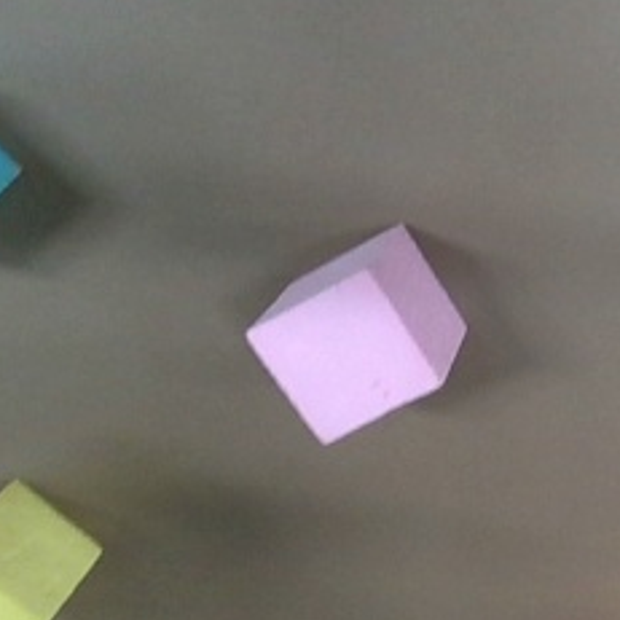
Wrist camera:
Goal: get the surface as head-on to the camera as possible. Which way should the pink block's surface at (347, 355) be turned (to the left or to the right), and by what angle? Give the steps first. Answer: Normal (right, down, forward): x=-0.30, y=0.37, z=-0.88
Result: turn it right by 17 deg
